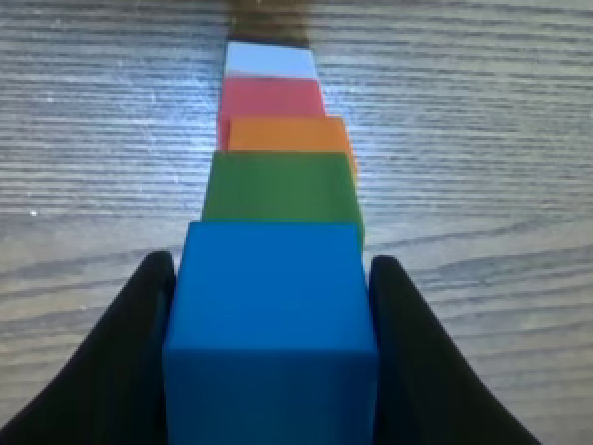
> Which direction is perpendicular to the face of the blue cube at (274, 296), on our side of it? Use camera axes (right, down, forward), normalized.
x=0.04, y=-0.75, z=-0.66
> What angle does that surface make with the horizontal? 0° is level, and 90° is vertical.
80 deg
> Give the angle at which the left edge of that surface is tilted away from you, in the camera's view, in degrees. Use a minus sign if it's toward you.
-2
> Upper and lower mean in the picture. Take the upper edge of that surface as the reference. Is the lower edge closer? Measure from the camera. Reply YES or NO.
YES
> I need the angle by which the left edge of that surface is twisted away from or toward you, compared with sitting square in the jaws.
0 deg
